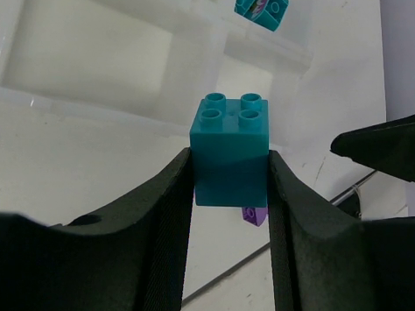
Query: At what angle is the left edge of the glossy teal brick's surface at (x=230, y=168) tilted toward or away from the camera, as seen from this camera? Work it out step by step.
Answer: Normal (right, down, forward): x=-0.11, y=0.58, z=-0.80
Result: 4° away
